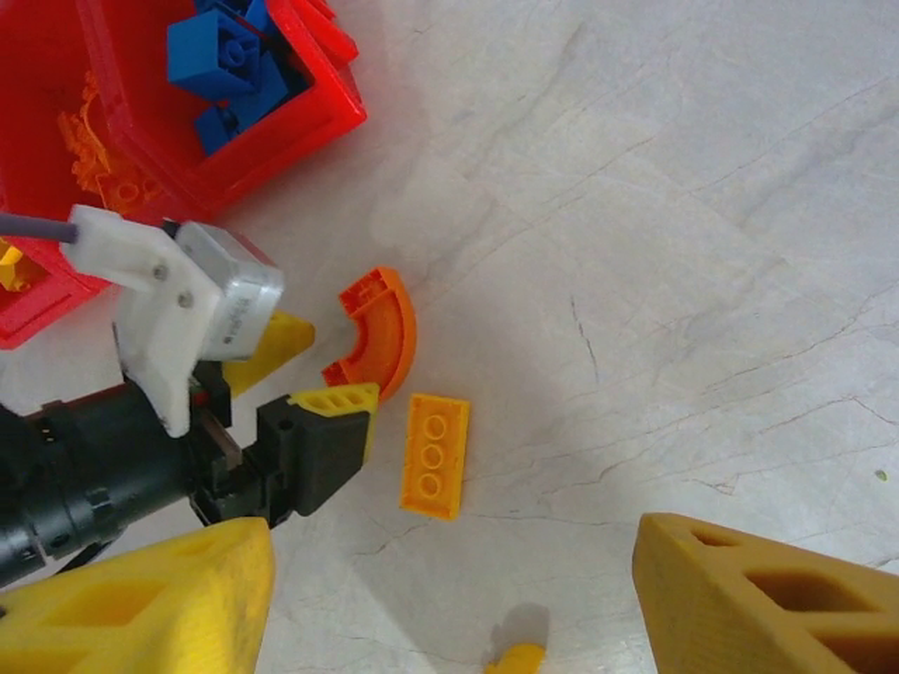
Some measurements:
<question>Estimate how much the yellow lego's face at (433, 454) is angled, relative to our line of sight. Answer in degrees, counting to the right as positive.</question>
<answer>-26</answer>
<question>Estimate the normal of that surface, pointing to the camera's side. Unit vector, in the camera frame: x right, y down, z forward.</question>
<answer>[-0.41, -0.01, -0.91]</answer>
